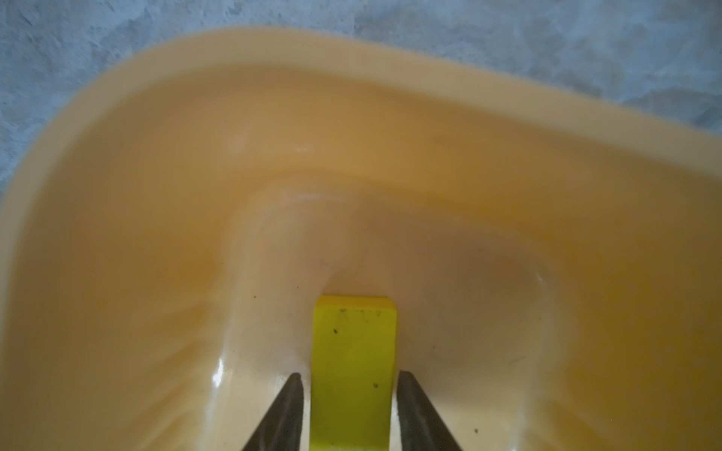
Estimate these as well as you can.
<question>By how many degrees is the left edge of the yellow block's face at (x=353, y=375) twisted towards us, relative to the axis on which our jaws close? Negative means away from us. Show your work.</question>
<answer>Normal (right, down, forward): x=0.02, y=-0.06, z=-1.00
Line between the fingertips: x=1.00, y=0.01, z=0.03
Result: 0</answer>
